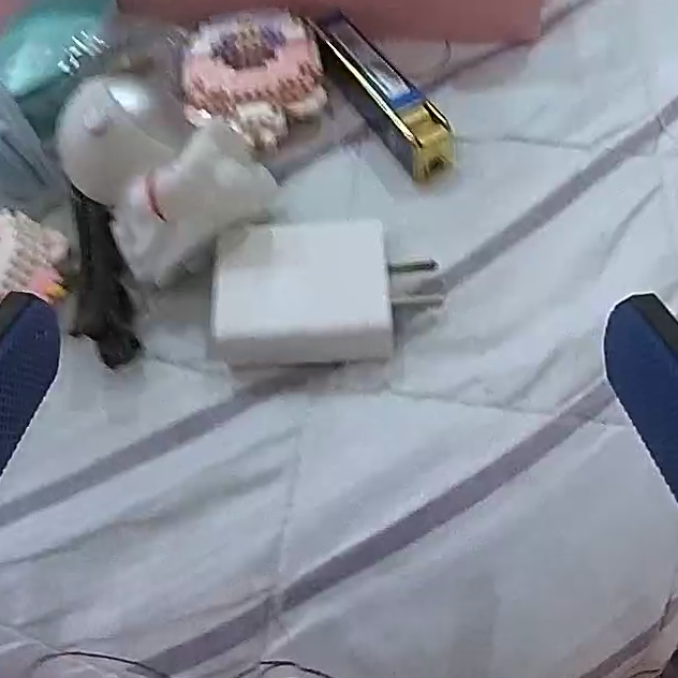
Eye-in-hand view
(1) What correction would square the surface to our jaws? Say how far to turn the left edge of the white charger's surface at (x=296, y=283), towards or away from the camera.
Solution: turn it towards the camera by 1 degree
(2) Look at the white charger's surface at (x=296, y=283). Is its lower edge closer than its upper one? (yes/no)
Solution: yes
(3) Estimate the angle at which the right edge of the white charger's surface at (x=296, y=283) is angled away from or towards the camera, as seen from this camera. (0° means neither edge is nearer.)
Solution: towards by 4 degrees
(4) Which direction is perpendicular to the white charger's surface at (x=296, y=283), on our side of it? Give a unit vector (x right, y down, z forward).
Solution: (0.00, -0.38, -0.92)
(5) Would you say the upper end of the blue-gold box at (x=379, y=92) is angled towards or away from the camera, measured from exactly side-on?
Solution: away
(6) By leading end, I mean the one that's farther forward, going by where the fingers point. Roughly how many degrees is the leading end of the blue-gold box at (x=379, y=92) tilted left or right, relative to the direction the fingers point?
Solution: left by 32 degrees
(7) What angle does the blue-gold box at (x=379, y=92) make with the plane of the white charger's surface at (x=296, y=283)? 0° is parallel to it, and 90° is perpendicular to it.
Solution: 1 degree
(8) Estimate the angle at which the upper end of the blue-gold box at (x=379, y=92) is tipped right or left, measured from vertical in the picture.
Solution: left by 40 degrees
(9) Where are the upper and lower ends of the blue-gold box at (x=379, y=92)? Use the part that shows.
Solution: (x=313, y=15) and (x=443, y=170)
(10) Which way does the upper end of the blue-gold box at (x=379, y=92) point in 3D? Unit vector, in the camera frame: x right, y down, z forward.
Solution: (-0.48, -0.80, 0.35)
